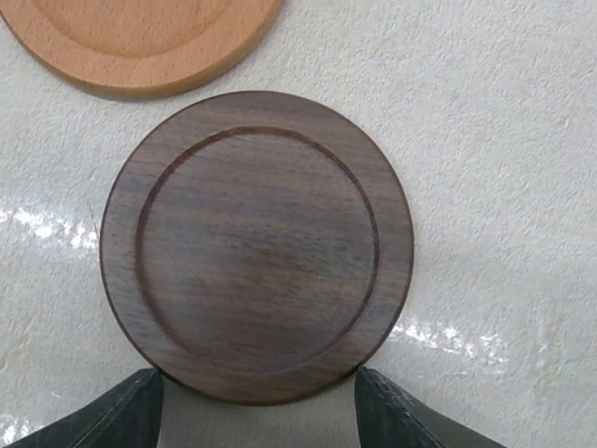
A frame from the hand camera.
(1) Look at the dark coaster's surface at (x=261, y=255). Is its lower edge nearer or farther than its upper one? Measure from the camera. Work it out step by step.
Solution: Normal (right, down, forward): x=0.07, y=-0.20, z=-0.98
Result: Nearer.
